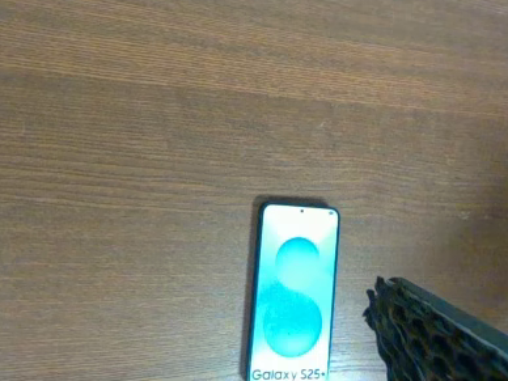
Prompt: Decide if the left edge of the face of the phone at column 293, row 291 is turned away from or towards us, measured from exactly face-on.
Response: towards

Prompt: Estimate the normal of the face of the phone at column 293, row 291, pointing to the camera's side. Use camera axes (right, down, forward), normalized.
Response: [0.36, 0.04, -0.93]

